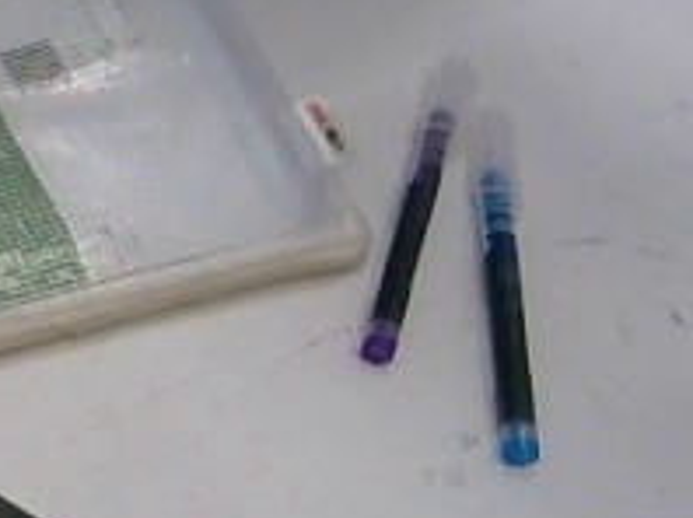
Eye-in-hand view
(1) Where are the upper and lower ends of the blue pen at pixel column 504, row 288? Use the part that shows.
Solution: column 489, row 110 and column 519, row 467
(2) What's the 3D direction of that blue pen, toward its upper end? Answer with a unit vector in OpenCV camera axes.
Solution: [-0.01, -0.77, 0.64]
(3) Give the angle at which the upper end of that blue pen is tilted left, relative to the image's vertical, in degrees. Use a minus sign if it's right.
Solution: 5
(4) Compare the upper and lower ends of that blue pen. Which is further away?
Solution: upper
